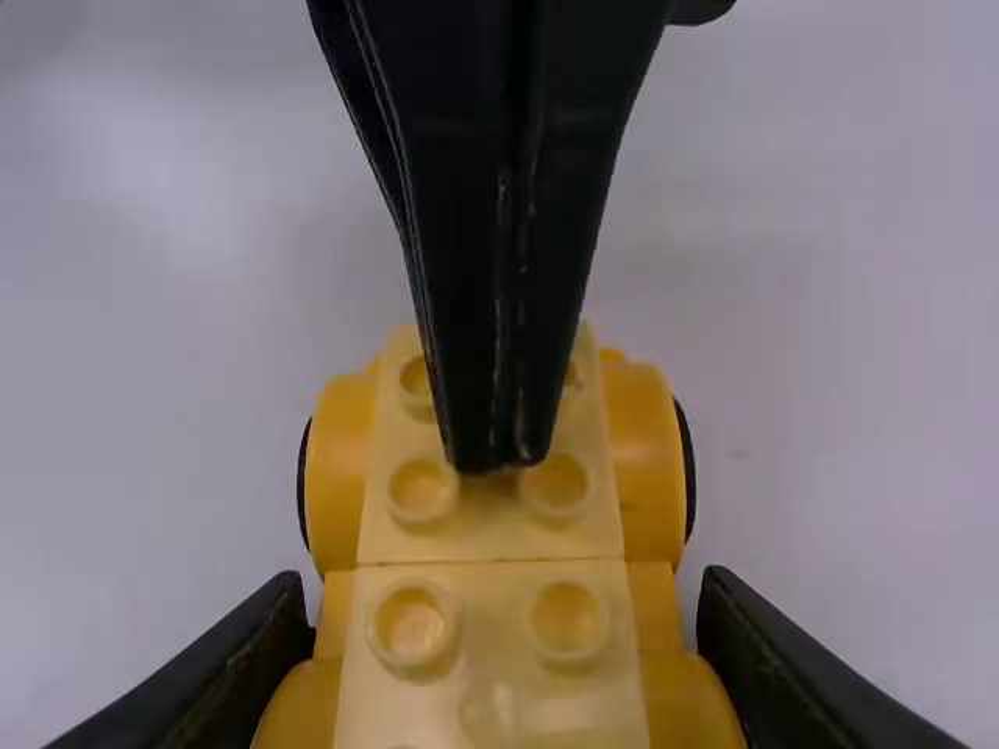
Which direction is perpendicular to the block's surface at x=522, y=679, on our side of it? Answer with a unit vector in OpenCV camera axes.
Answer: x=-0.04, y=-0.58, z=-0.81
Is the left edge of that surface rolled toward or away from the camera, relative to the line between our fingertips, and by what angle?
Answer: 2 degrees away.
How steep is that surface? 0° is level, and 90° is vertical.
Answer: 1 degree.
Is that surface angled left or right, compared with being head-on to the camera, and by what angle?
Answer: 1 degree left.
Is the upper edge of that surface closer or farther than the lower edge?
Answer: Farther.
